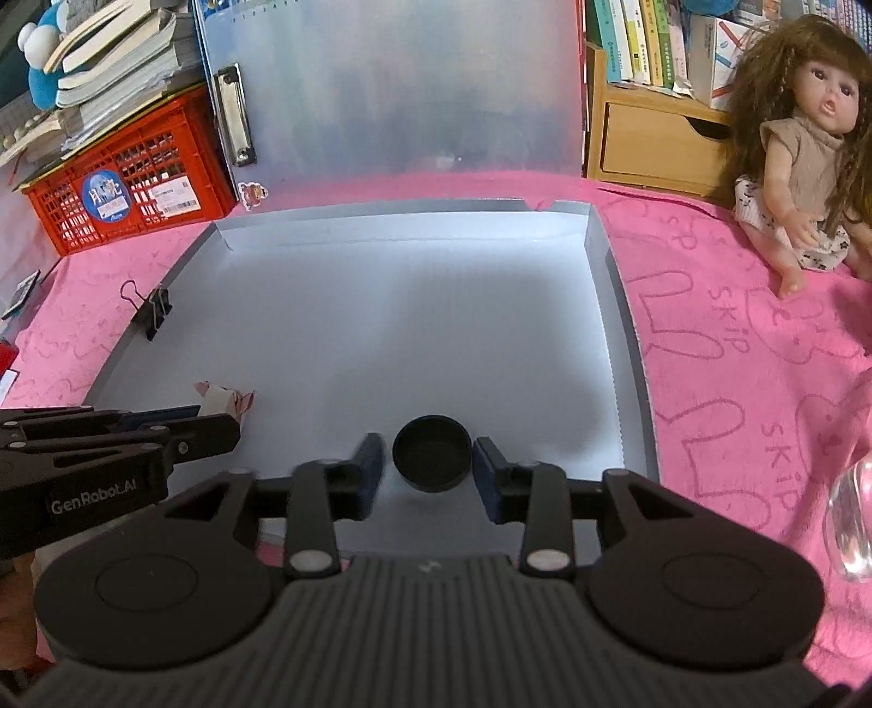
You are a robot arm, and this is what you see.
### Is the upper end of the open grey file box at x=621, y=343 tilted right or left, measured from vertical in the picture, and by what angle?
11 degrees left

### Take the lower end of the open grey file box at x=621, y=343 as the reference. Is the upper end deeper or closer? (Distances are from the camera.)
Deeper

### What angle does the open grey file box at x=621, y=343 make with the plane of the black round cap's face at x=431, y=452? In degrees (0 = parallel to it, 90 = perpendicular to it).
40 degrees

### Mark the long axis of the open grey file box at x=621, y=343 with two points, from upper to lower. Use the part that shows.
x=586, y=206 and x=642, y=483

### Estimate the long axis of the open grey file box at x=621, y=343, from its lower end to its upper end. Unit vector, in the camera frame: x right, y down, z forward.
[0.13, -0.78, 0.61]

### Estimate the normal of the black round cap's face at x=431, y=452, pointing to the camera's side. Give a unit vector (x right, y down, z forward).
[-0.02, 0.05, -1.00]

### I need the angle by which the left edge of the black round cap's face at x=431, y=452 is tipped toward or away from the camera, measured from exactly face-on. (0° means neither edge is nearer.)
2 degrees away from the camera

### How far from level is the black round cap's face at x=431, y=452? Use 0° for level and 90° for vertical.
41 degrees

